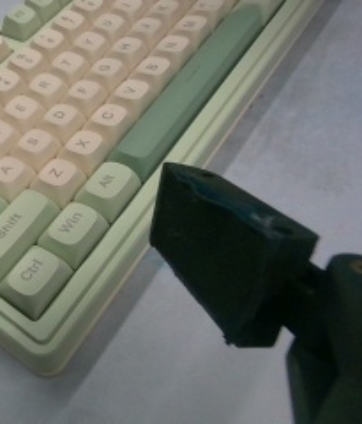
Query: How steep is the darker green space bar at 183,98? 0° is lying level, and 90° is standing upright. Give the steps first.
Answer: Ends: lower 124,171; upper 257,8
Axis, upper to lower (right, down, forward): (-0.44, 0.69, -0.57)
Up: (0.14, -0.58, -0.81)
Result: 0 degrees
